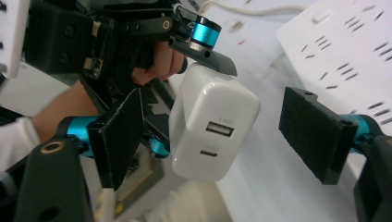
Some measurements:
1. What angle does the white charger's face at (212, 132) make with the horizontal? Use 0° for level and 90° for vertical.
73°
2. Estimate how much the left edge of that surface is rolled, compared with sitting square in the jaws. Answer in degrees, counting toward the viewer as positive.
3
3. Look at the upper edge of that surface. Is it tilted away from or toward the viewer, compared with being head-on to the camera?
Toward the viewer
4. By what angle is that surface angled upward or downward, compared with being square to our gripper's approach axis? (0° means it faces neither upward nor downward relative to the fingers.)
4° downward
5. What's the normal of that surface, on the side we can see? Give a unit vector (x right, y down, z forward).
(0.07, 0.37, -0.93)
